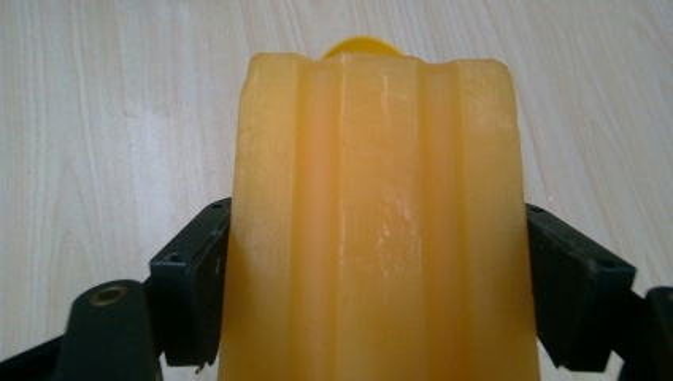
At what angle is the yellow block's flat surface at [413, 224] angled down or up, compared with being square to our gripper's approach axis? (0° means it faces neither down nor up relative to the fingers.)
27° up.
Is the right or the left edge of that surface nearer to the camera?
The left edge.
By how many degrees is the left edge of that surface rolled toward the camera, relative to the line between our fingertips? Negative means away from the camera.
4
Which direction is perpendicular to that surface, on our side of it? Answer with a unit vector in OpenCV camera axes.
(0.08, -0.17, -0.98)
